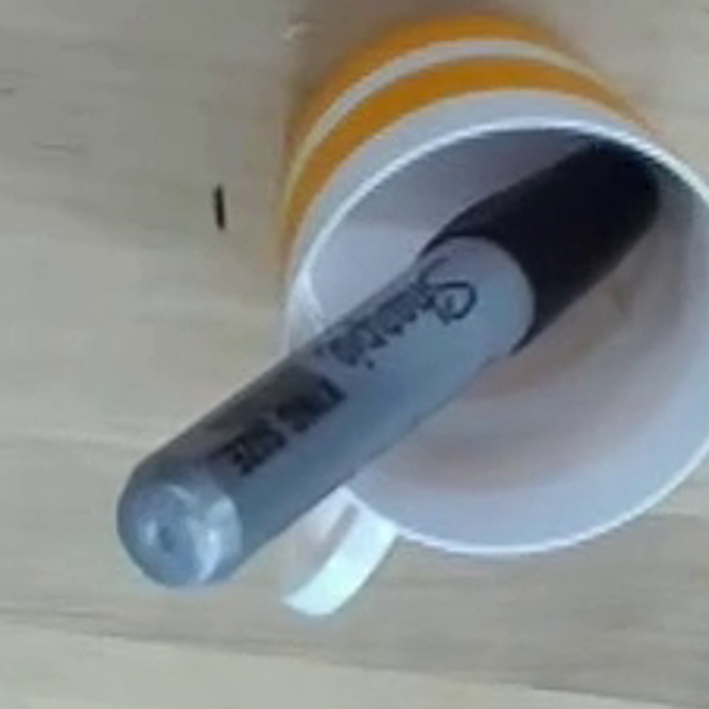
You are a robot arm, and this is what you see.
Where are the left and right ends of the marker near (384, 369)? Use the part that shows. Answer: (135, 563) and (648, 163)
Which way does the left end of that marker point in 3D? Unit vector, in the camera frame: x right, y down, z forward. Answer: (-0.51, 0.39, -0.76)
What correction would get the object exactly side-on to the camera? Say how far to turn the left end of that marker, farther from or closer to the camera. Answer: turn it 51 degrees farther from the camera
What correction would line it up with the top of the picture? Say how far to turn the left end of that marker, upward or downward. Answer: turn it 38 degrees up
